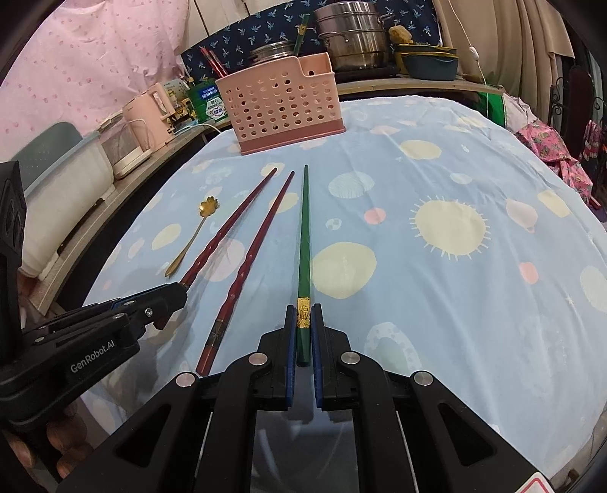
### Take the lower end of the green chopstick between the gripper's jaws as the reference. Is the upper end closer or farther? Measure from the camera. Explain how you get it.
Ends: upper (306, 165); lower (303, 366)
Axis, lower to upper (right, down, forward): x=0.01, y=-0.65, z=0.76
Result: farther

